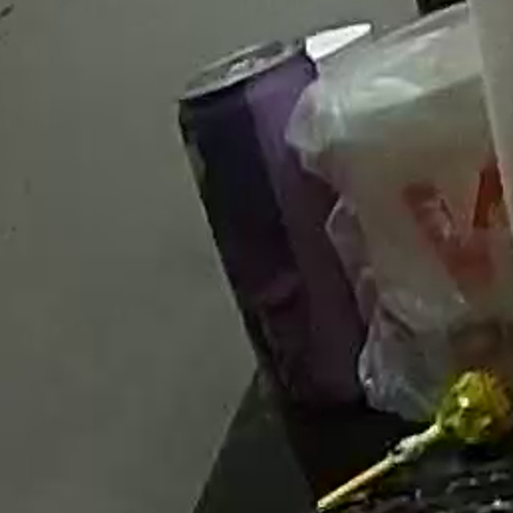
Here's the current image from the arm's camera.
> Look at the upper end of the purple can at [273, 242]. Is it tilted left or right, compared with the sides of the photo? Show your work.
Ends: upper [221, 60]; lower [335, 421]
Result: left
